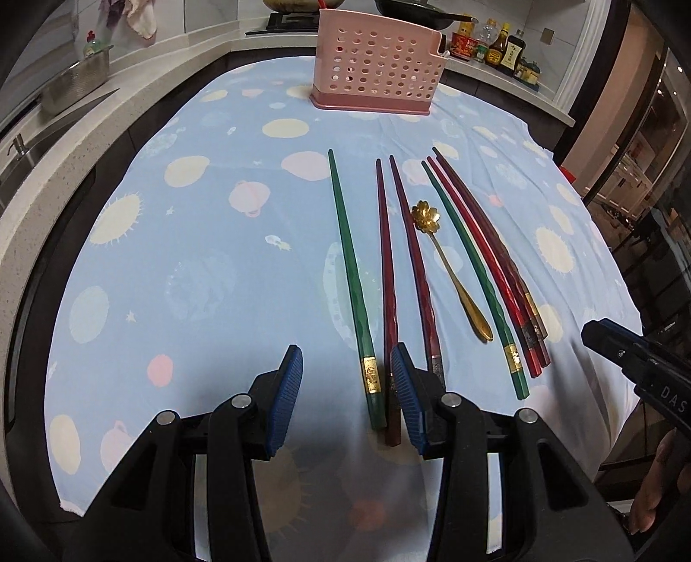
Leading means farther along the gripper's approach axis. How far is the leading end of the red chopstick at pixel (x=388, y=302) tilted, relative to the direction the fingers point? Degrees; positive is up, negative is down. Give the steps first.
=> Ends: upper (x=378, y=158); lower (x=390, y=446)
Axis, lower to upper (right, down, forward): [0.04, -0.85, 0.52]
Fingers: [-0.01, -0.27, 0.96]
Result: 43
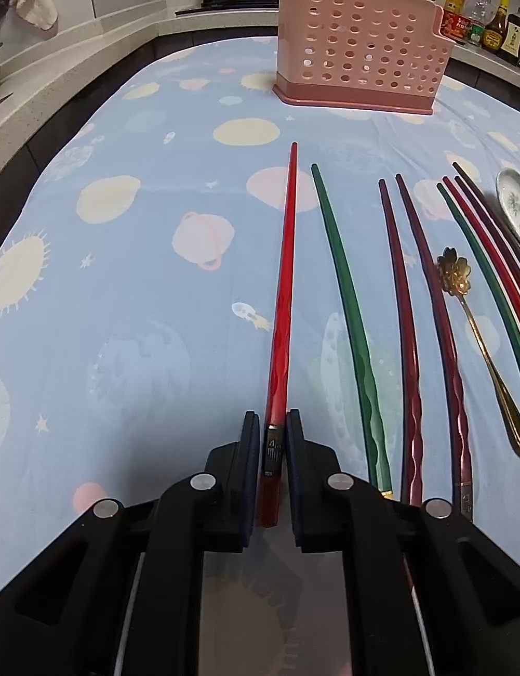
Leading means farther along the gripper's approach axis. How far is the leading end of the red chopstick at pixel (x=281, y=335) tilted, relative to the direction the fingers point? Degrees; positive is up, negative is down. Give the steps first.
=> Ends: upper (x=294, y=142); lower (x=266, y=527)
Axis, lower to upper (right, down, forward): [0.10, -0.90, 0.43]
Fingers: [0.02, -0.27, 0.96]
Result: 49
